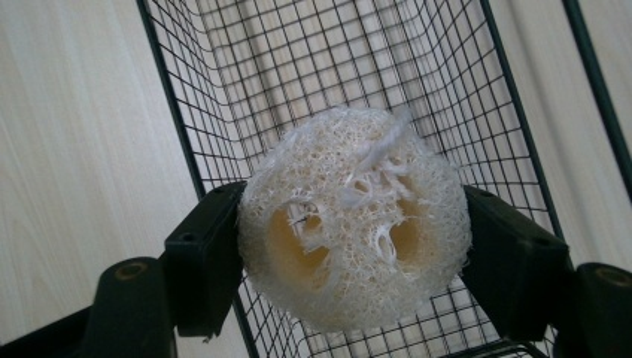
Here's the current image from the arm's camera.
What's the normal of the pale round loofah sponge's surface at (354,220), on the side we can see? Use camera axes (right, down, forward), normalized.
(-0.02, 0.20, -0.98)
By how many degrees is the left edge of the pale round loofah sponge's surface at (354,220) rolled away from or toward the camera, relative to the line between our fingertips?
1 degree away from the camera
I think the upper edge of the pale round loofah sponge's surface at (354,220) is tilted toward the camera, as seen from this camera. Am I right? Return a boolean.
True
